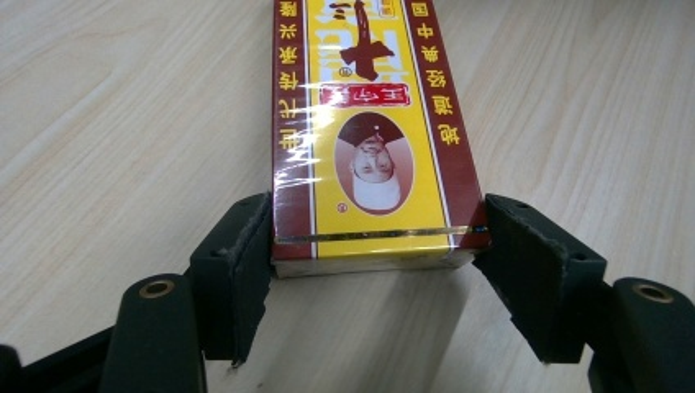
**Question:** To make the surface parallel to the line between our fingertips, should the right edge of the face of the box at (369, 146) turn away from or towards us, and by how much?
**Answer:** Turn it 4 degrees towards us.

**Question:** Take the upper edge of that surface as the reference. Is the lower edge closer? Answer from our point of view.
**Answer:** Yep.

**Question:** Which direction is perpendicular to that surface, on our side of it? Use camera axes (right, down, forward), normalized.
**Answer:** [0.07, -0.39, -0.92]

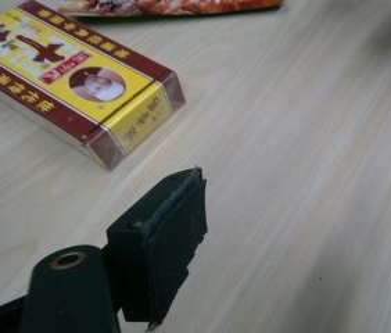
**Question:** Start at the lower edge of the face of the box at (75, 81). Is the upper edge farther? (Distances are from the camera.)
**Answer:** Yep.

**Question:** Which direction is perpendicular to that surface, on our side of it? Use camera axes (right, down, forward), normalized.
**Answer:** [-0.21, -0.52, -0.83]

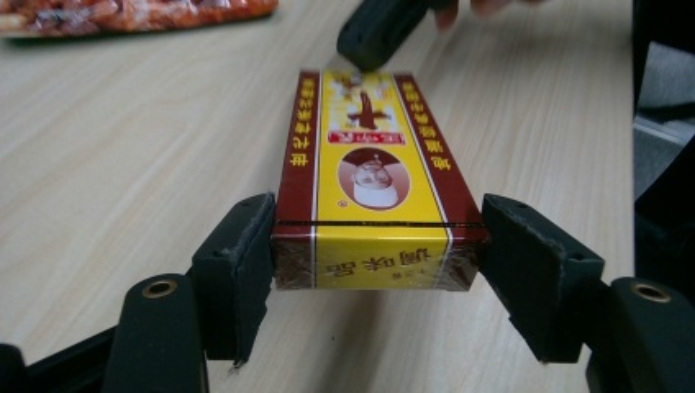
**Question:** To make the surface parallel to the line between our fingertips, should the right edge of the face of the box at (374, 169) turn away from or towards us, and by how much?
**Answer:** Turn it 3 degrees towards us.

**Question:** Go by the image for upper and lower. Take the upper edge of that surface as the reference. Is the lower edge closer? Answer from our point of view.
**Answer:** Yep.

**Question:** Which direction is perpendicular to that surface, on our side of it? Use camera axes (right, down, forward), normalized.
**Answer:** [0.05, -0.77, -0.64]

